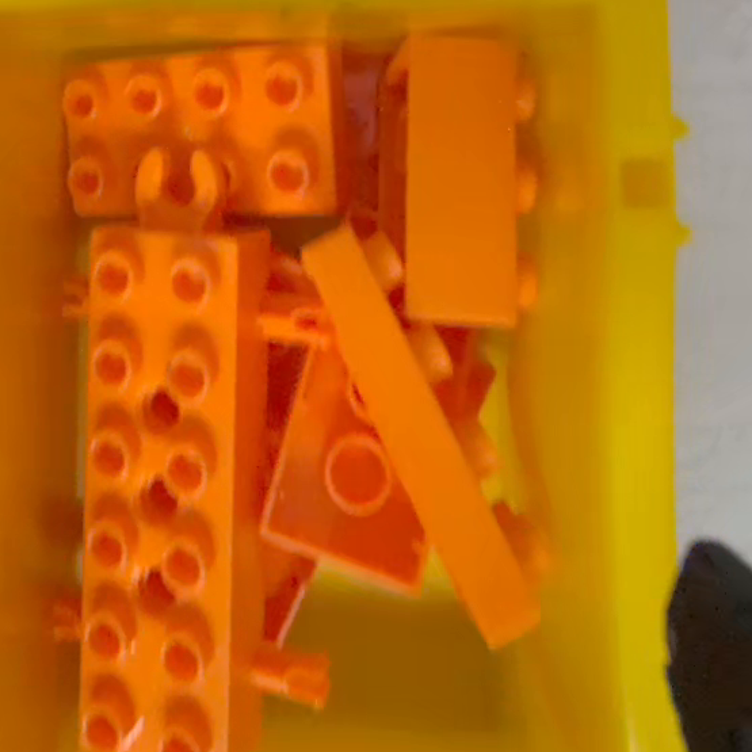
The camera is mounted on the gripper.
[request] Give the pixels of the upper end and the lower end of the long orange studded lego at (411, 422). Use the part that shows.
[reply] (318, 238) and (519, 636)
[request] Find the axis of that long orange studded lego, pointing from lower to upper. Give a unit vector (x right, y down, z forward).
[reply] (-0.47, -0.88, -0.12)
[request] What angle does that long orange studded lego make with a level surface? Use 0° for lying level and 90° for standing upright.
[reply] 6 degrees
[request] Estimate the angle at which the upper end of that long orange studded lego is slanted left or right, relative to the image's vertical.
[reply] left by 27 degrees
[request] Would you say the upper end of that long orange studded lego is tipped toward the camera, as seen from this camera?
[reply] yes
